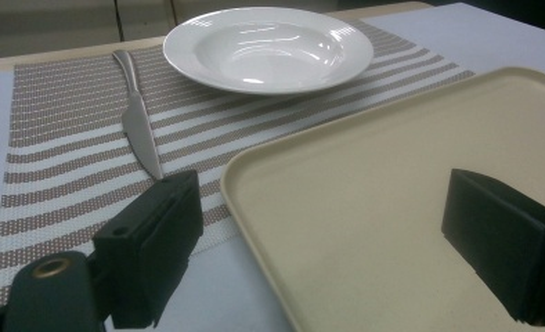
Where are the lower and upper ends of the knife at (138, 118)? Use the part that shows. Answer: (150, 181) and (125, 50)
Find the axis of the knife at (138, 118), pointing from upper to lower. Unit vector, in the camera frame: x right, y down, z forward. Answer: (0.39, 0.66, -0.64)
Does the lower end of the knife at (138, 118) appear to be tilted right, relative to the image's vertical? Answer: Yes
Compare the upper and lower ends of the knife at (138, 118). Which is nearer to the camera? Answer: Lower
